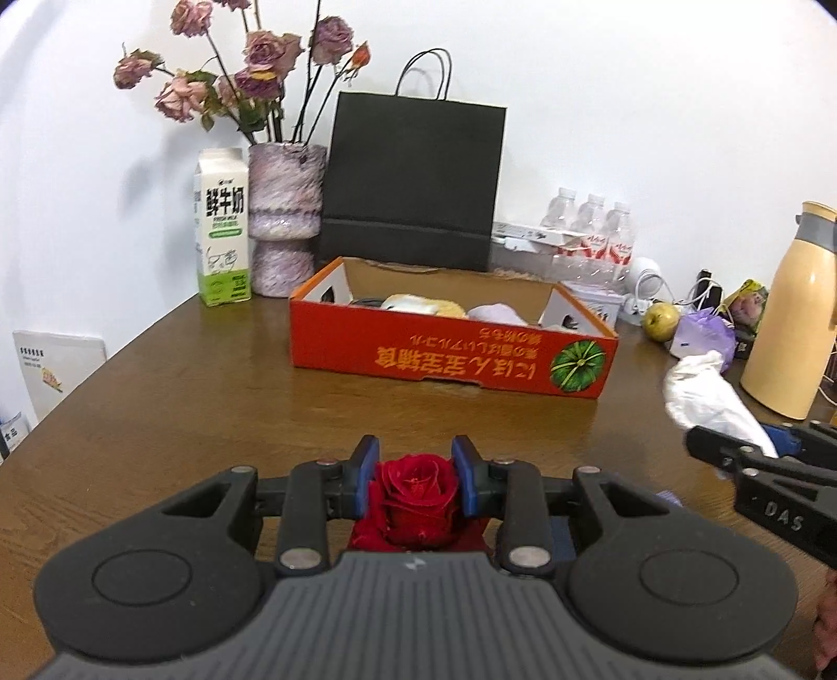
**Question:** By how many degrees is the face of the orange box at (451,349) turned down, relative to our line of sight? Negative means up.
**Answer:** 26

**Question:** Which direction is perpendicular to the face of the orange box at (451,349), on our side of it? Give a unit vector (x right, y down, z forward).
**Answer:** [-0.04, 0.41, -0.91]

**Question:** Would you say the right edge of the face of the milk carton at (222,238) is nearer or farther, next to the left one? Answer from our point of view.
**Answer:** farther

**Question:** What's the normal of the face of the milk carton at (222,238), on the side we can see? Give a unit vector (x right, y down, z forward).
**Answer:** [0.65, 0.34, -0.68]

